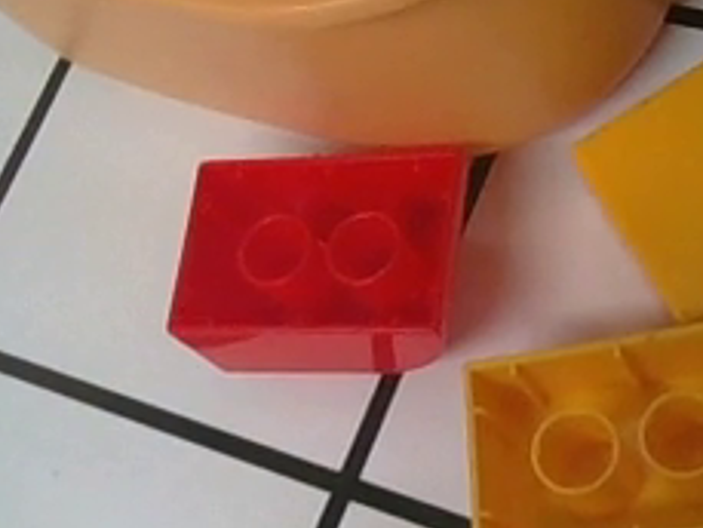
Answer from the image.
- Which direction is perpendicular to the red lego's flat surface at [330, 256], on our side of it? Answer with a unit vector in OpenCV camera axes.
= (-0.42, -0.35, -0.84)
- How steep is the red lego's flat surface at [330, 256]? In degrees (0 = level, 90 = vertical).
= 4°
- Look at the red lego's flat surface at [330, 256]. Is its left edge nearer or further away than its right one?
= further away
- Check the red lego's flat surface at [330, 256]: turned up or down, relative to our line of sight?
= up
